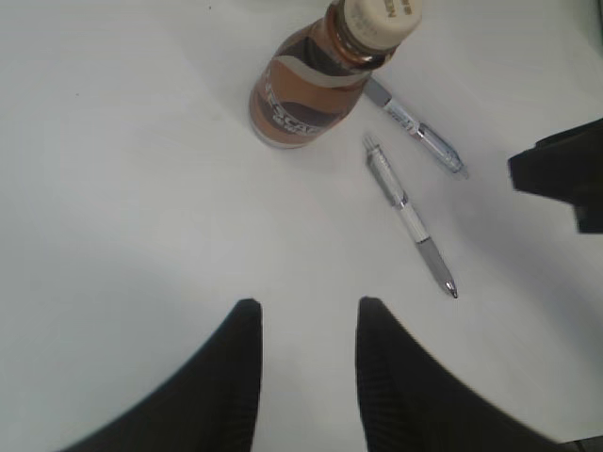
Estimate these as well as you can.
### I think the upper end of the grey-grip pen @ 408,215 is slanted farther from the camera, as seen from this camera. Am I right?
nope

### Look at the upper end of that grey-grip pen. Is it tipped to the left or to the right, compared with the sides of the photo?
left

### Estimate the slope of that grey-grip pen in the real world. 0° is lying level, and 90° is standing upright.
0 degrees

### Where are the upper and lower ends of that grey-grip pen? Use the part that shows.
363,136 and 456,298

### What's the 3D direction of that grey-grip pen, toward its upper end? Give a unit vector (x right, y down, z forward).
(-0.51, -0.86, -0.10)

